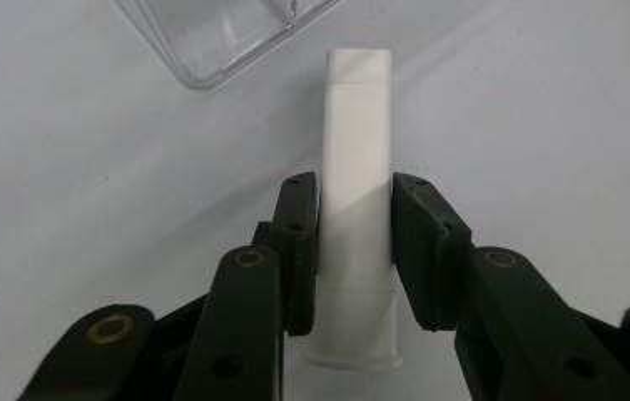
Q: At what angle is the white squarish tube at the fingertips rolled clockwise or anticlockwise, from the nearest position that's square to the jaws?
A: 2° clockwise
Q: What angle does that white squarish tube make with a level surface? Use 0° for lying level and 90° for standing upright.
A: 1°
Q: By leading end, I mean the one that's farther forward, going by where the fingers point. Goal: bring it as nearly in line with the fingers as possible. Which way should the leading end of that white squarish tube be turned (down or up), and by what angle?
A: Turn it 63° down
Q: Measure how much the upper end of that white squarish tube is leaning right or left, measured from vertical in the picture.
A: 2° right
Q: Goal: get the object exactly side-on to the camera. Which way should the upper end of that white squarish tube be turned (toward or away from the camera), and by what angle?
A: Turn it 9° toward the camera
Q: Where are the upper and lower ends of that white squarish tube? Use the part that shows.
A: column 360, row 48 and column 351, row 370
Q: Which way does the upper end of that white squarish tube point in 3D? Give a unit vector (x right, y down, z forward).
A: [0.04, -0.99, 0.15]
